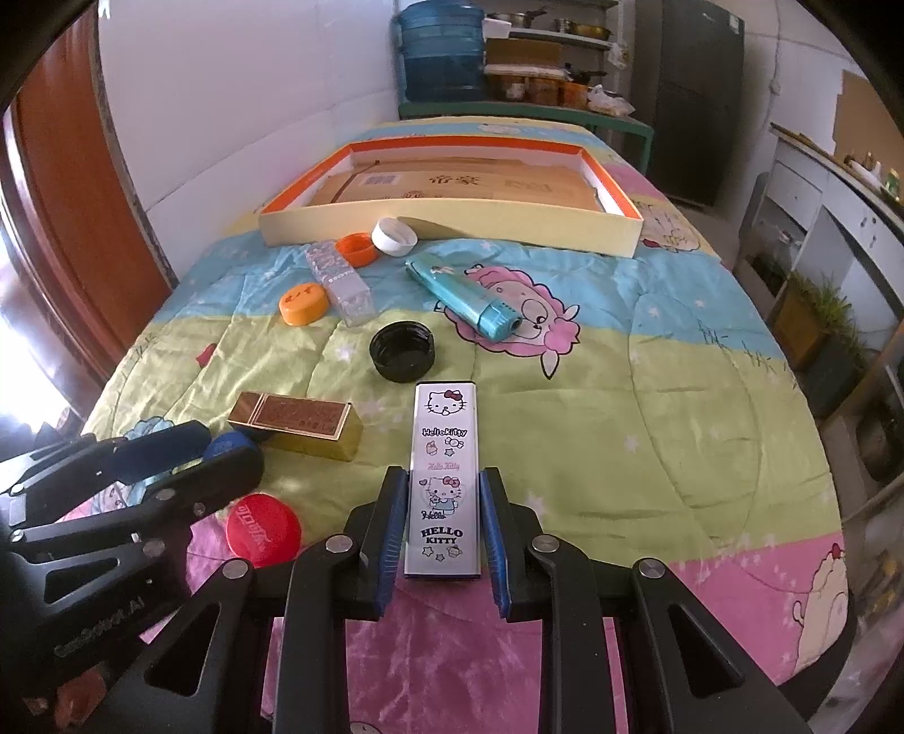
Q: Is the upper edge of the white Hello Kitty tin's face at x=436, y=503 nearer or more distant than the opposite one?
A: more distant
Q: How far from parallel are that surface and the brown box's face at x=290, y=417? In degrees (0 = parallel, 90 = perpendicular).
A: 2 degrees
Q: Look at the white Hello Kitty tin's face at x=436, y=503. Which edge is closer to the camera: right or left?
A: the right edge
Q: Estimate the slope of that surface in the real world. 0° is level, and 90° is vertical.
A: 5 degrees
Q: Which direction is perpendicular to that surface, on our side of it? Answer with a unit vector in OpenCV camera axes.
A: x=-0.10, y=-0.61, z=-0.79
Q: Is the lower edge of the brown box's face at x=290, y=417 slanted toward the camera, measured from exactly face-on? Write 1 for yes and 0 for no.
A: 1
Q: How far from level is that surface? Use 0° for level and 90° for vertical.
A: 4 degrees
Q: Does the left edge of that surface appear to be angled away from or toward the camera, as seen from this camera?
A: away from the camera
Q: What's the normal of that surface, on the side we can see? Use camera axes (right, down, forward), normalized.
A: x=-0.08, y=-0.63, z=-0.78
